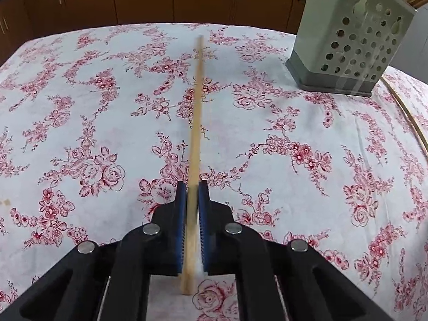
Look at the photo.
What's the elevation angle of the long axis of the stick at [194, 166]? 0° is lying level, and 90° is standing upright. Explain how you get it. Ends: lower [187, 294]; upper [201, 36]
Axis, upper to lower (right, down, forward): x=0.01, y=0.84, z=-0.54
Up: x=0.11, y=-0.51, z=-0.85
Result: 1 degree.
